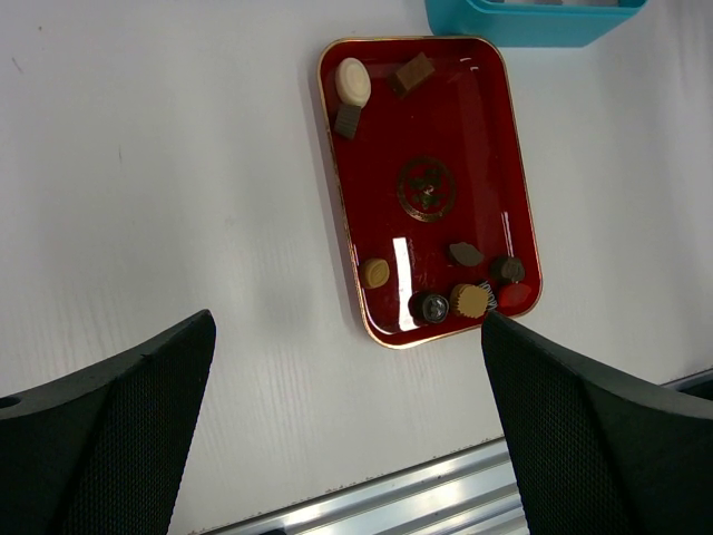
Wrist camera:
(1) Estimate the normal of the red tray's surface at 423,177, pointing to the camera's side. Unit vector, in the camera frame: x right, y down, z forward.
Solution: x=0.29, y=-0.03, z=-0.96
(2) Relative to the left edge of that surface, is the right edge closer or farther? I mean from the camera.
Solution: farther
